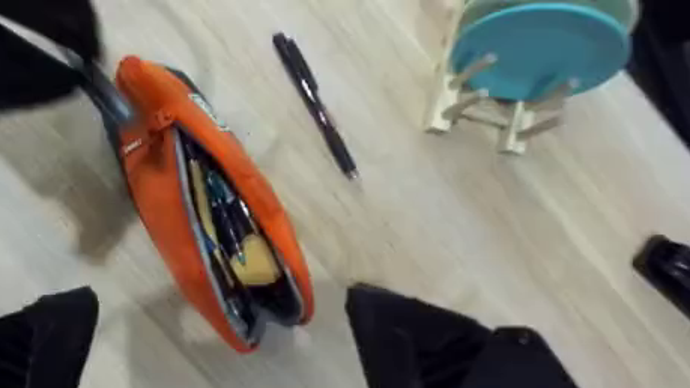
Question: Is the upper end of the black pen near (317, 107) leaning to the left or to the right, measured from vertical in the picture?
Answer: to the left

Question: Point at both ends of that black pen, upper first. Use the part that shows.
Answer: (278, 32) and (354, 179)

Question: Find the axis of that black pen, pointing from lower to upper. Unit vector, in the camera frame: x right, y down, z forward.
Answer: x=-0.46, y=-0.89, z=-0.03

